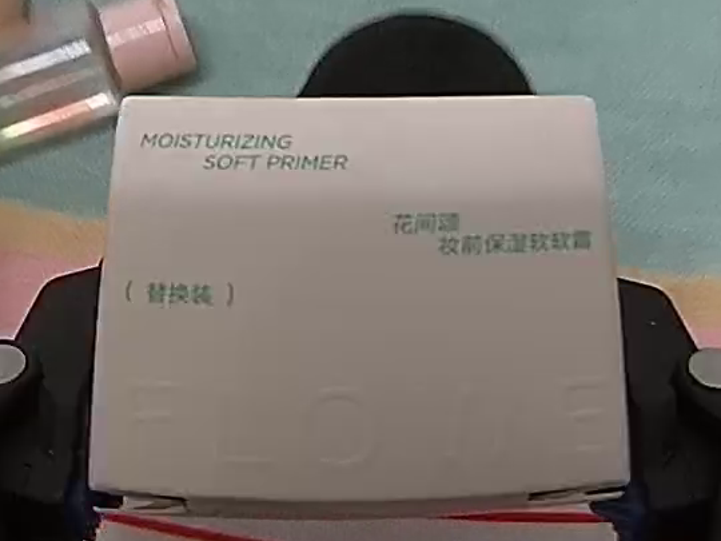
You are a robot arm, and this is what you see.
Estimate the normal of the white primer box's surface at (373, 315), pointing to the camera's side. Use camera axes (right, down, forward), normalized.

(0.02, -0.16, -0.99)

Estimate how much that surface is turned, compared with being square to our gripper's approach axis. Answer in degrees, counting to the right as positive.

0

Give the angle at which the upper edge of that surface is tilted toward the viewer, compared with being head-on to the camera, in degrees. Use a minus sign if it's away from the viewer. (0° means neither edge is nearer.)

-6

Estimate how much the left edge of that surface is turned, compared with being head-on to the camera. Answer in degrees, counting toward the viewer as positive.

2

